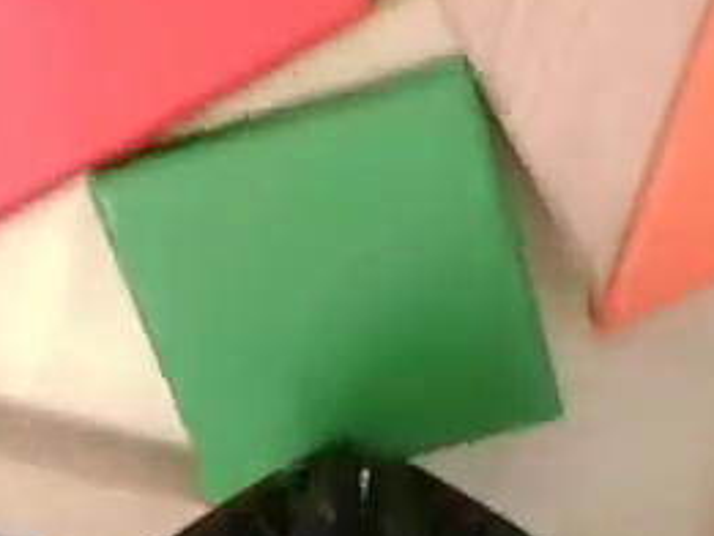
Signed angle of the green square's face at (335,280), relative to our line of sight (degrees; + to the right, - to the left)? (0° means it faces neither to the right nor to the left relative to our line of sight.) -3
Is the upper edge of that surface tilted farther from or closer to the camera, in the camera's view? closer
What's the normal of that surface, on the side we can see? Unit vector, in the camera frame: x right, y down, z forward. x=-0.04, y=0.35, z=-0.94
